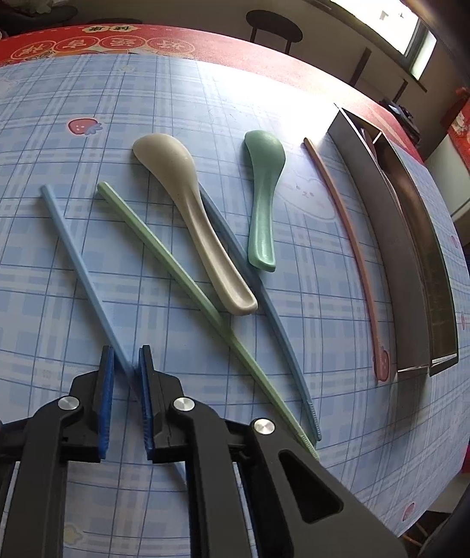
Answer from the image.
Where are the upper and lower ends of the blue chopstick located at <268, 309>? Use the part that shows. <194, 187> and <320, 440>
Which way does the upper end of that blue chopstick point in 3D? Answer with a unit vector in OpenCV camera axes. [-0.49, -0.86, 0.14]
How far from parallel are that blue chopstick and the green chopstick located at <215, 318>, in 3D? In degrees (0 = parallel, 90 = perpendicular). 13 deg
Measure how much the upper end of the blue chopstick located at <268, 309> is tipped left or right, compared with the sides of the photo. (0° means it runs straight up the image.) 26 deg left
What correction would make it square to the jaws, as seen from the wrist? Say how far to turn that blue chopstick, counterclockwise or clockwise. turn it 28 deg clockwise
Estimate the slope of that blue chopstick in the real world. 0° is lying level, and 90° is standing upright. 0 deg
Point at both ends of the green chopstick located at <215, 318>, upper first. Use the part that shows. <98, 183> and <315, 459>
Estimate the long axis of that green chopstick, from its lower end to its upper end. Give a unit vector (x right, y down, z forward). [-0.65, -0.76, 0.03]
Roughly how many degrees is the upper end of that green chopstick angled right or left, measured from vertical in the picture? 38 deg left
